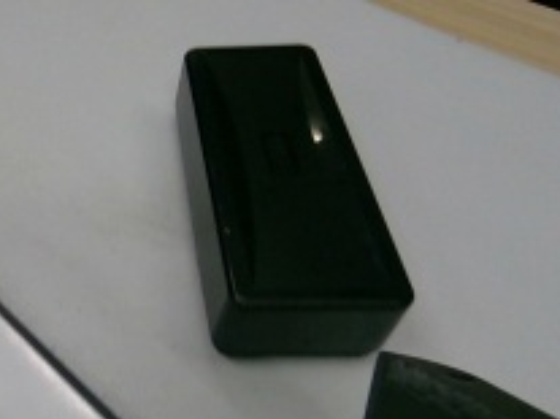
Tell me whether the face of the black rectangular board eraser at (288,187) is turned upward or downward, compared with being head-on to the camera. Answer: up
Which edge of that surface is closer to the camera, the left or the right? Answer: left
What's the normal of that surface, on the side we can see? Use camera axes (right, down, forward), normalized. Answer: [0.22, -0.68, -0.69]
